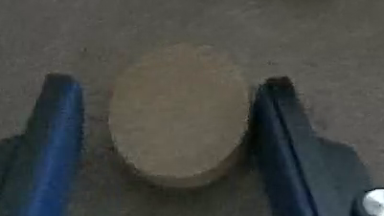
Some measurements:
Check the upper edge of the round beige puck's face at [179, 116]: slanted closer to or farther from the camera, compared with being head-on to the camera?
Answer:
farther
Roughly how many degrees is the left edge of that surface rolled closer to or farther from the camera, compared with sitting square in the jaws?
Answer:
9° farther
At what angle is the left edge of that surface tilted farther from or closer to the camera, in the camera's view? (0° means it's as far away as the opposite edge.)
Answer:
8° farther
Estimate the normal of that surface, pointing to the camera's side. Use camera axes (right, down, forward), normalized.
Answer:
(-0.11, -0.32, -0.94)
